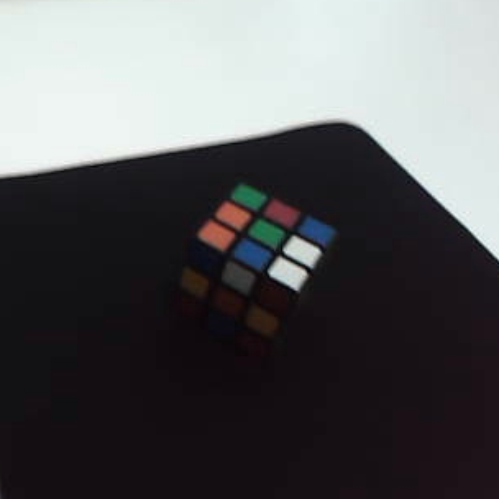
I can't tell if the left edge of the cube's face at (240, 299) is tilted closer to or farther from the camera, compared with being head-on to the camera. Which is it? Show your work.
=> Normal (right, down, forward): x=-0.40, y=0.54, z=-0.74
Result: farther
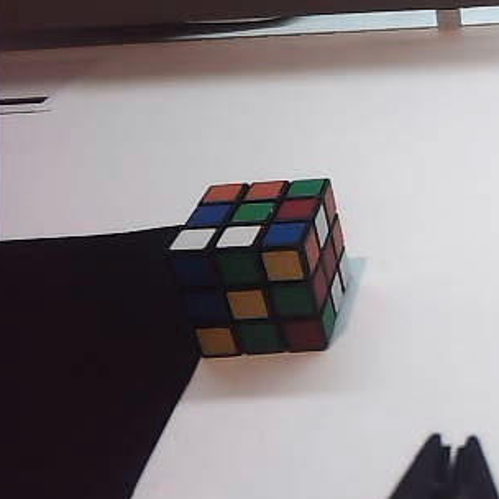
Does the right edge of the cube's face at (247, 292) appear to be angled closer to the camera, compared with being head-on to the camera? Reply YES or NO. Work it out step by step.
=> Normal (right, down, forward): x=-0.27, y=0.57, z=-0.78
Result: YES
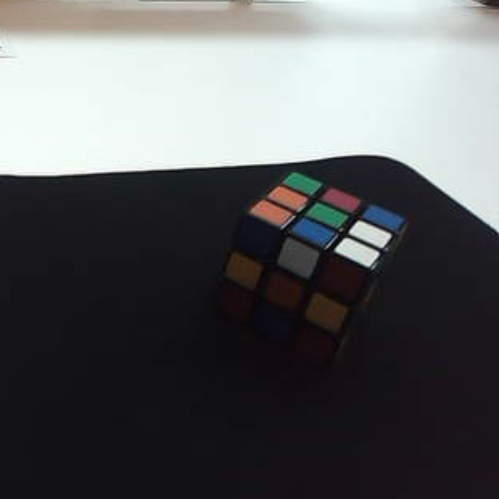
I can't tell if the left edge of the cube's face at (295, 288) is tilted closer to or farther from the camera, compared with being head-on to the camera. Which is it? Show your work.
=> Normal (right, down, forward): x=-0.40, y=0.41, z=-0.82
Result: farther
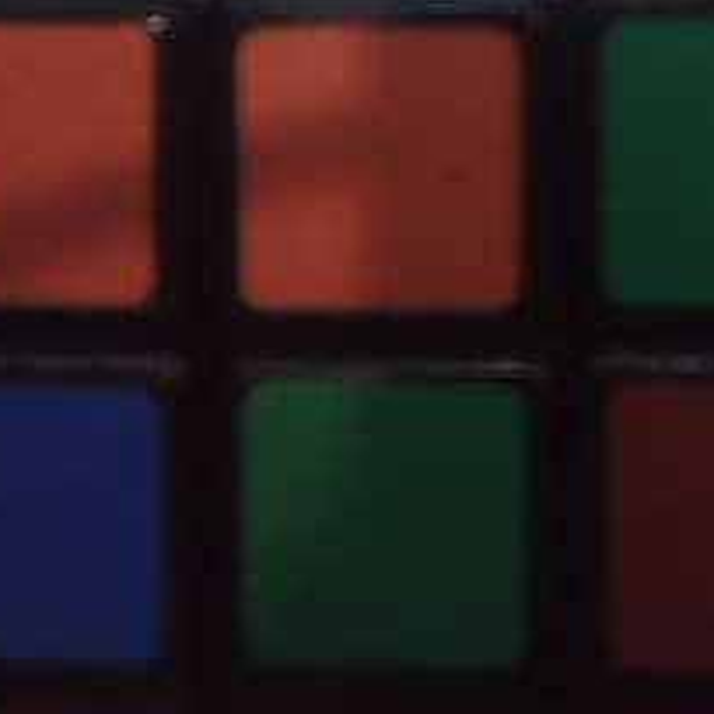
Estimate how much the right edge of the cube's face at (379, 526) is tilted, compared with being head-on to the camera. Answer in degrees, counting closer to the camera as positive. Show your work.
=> Normal (right, down, forward): x=-0.19, y=0.26, z=-0.95
Result: 11
